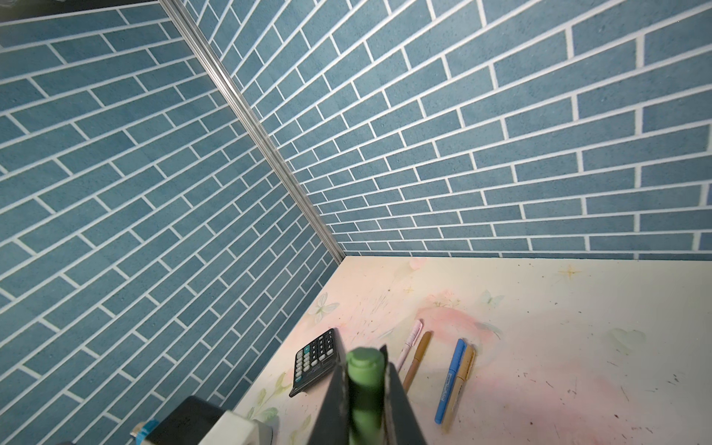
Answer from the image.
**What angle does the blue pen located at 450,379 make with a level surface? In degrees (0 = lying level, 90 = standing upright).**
1°.

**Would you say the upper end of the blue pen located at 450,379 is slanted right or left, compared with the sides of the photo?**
Right.

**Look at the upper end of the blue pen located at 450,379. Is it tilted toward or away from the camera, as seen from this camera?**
Away from the camera.

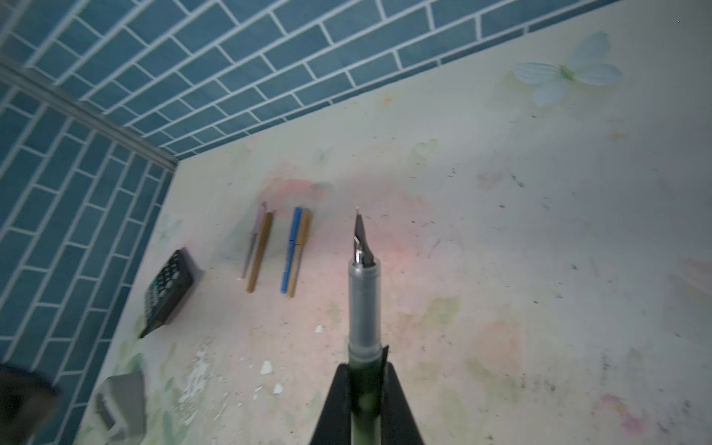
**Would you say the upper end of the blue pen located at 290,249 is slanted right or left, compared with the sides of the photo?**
Right.

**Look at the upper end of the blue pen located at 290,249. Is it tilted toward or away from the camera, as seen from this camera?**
Away from the camera.

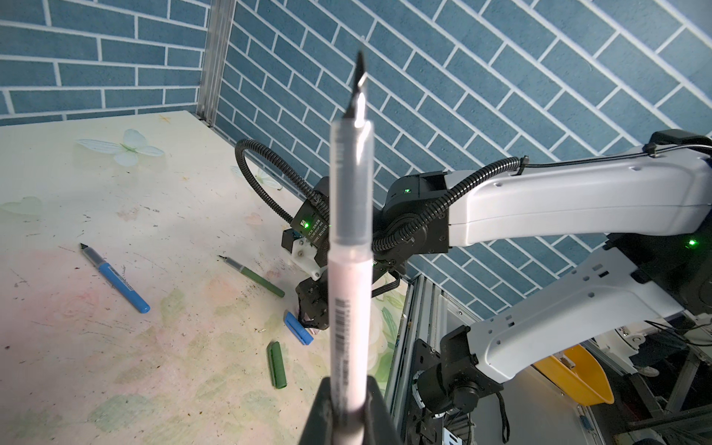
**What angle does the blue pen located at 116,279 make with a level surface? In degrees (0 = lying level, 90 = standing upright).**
0°.

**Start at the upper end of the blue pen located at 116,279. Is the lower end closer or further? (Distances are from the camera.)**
Closer.

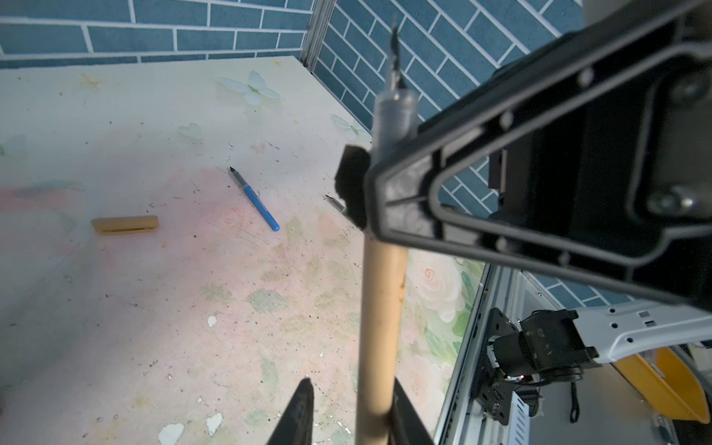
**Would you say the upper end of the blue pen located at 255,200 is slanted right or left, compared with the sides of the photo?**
Left.

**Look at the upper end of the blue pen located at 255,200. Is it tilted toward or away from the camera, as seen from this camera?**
Away from the camera.

